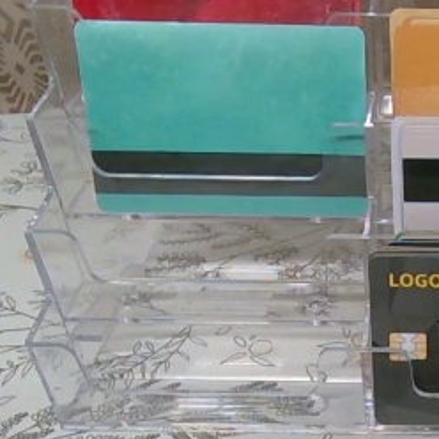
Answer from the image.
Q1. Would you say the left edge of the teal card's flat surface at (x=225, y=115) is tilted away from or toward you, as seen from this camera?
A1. away

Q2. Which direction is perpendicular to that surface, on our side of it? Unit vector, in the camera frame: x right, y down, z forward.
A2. (-0.32, 0.08, -0.94)

